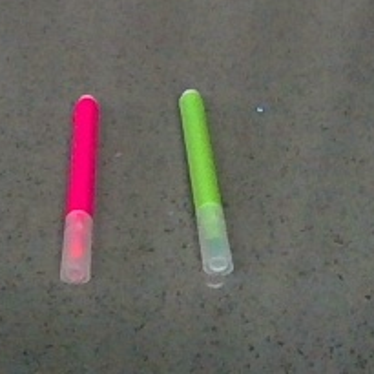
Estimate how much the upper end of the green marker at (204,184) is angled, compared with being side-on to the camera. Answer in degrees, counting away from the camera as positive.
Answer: 42
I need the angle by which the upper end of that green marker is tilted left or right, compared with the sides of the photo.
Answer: 9° left
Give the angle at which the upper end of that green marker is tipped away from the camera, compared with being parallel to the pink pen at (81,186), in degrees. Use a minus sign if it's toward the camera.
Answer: 0
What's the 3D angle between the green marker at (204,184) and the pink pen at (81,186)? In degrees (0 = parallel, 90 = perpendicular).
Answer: 3°
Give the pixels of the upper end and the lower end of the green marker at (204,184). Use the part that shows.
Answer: (188,90) and (221,287)
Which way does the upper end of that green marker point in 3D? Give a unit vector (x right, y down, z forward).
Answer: x=-0.09, y=-0.75, z=0.65
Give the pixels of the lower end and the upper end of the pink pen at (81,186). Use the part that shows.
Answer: (74,284) and (88,95)
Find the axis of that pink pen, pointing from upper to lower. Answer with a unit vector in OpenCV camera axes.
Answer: x=0.04, y=0.76, z=-0.65
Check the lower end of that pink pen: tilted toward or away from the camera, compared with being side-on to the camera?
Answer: toward
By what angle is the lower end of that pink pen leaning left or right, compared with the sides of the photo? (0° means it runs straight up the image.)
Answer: 4° left
